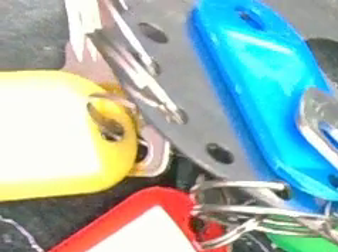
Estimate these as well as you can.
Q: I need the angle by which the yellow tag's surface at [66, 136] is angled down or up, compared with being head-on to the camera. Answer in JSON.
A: {"direction": "down", "degrees": 6}
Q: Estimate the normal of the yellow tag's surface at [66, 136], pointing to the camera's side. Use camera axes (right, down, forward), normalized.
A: x=-0.02, y=0.08, z=-1.00
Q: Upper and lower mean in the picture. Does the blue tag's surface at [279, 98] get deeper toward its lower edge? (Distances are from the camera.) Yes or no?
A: No
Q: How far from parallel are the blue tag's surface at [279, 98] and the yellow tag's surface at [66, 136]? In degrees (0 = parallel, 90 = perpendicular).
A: 37°
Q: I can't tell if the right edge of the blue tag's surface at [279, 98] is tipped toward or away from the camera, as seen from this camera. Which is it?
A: Away
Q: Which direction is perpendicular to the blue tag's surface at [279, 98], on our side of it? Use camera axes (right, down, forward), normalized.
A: x=0.12, y=-0.52, z=-0.85
